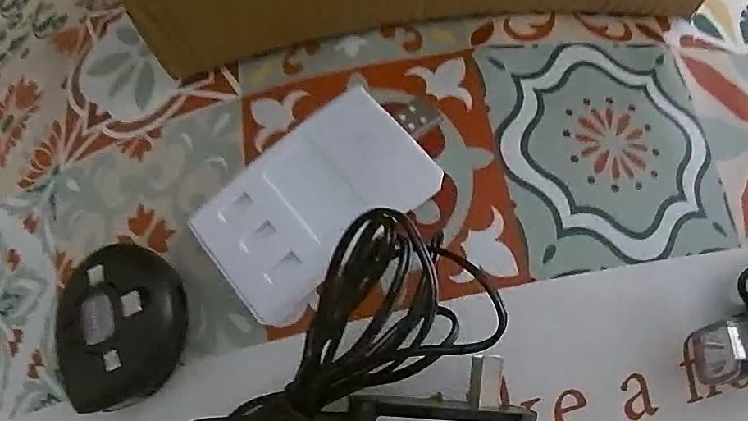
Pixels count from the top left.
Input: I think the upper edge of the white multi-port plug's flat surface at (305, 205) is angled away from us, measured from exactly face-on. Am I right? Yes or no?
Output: Yes
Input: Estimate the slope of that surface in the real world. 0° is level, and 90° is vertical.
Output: 1°
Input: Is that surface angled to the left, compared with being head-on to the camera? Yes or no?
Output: Yes
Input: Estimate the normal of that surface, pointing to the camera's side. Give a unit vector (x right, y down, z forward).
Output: (-0.08, -0.32, -0.94)
